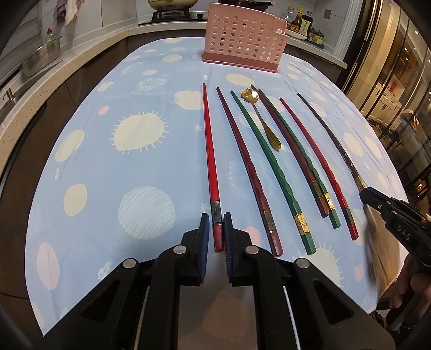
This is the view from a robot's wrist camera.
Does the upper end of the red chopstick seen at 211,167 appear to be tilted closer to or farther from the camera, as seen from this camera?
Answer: Farther.
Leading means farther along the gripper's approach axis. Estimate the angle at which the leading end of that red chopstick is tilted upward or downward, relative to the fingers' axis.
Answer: 43 degrees up.
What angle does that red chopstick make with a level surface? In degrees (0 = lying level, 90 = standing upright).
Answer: 0 degrees.
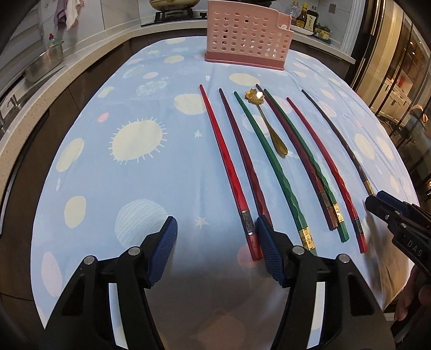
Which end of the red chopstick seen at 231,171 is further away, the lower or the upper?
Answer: Upper.
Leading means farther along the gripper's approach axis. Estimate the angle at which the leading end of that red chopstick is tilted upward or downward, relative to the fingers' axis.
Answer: 44 degrees up.
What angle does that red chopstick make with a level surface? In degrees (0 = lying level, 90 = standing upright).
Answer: 0 degrees.
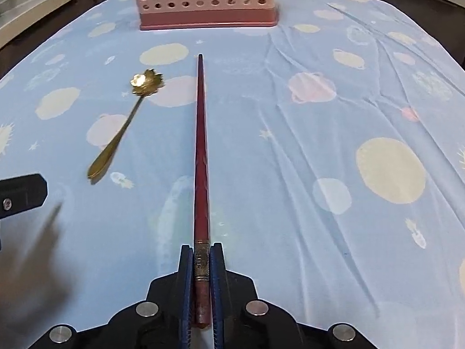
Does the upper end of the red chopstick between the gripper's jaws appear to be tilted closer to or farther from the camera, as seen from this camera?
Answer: Farther.
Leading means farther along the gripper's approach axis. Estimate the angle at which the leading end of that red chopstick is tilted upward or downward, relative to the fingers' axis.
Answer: 36 degrees up.
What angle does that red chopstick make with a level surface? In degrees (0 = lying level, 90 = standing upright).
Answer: 2 degrees.
